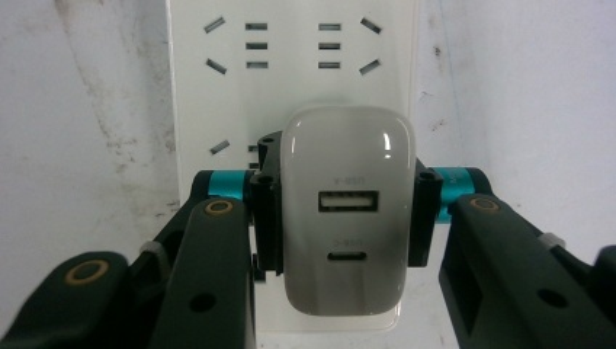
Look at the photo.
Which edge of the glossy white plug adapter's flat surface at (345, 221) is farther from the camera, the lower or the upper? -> Lower.
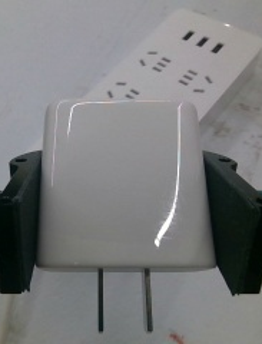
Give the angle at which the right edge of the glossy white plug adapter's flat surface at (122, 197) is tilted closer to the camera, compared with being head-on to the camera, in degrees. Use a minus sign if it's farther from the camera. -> 0
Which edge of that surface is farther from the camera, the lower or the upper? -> Upper.
